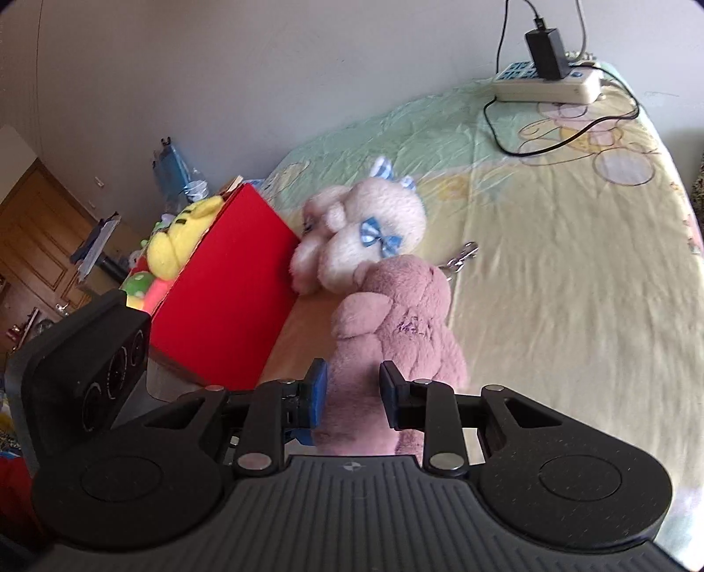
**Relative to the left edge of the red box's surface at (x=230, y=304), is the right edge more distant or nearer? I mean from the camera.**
More distant.

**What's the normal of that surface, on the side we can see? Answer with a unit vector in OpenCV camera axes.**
x=0.79, y=-0.04, z=-0.61

